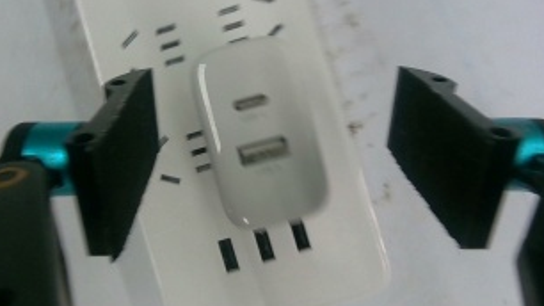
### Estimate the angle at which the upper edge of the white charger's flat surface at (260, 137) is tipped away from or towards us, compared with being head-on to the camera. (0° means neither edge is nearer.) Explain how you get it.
Normal (right, down, forward): (0.04, 0.05, -1.00)
Result: Towards by 1°

